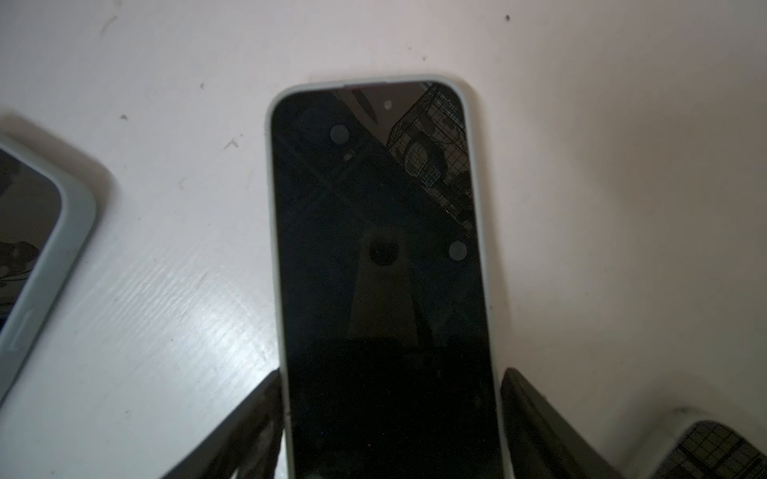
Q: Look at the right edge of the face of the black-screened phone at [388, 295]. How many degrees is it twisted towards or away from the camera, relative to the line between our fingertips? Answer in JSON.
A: {"direction": "none", "degrees": 0}
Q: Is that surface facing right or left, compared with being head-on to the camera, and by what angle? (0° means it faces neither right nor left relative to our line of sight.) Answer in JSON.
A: {"direction": "left", "degrees": 1}
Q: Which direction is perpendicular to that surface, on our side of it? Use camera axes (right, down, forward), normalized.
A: x=-0.03, y=-0.08, z=-1.00
